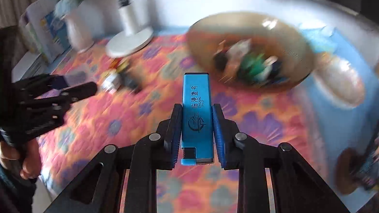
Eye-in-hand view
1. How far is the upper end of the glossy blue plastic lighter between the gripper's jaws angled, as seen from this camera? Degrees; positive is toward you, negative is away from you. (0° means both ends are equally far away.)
-15
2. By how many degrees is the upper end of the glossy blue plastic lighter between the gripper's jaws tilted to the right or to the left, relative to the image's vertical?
1 deg to the left
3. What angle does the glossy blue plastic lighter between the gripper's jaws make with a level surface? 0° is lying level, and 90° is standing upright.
15 deg
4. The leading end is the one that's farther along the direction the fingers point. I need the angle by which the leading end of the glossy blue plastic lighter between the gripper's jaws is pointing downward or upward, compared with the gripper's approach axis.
42 deg upward
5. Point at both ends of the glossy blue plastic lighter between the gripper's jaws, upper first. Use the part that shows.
(196, 72) and (197, 165)
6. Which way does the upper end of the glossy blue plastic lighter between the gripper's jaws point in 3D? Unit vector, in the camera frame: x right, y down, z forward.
[0.01, -0.95, 0.32]
